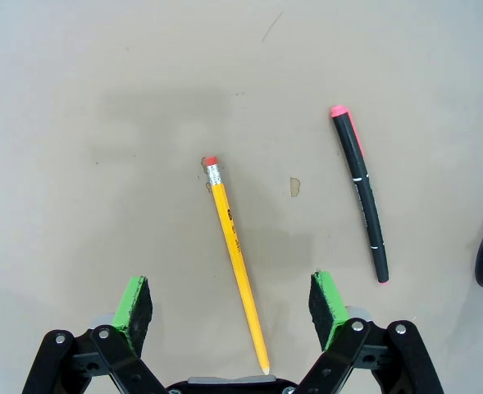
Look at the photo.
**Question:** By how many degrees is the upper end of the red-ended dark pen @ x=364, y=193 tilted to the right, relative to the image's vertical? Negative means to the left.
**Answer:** -14

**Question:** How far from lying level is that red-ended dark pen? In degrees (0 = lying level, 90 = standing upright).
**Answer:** 0°

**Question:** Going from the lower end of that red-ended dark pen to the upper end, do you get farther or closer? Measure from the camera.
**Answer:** closer

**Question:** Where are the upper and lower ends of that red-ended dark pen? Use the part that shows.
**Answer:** x=337, y=105 and x=383, y=282

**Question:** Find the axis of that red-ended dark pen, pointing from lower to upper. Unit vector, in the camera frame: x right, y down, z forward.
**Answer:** x=-0.35, y=-0.92, z=-0.19

